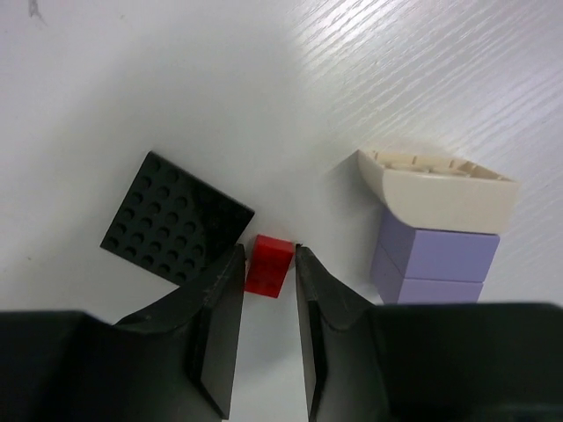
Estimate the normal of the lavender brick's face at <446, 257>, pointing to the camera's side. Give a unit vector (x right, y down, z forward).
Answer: (0.04, 0.37, -0.93)
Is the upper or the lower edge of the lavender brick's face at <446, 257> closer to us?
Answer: The upper edge.
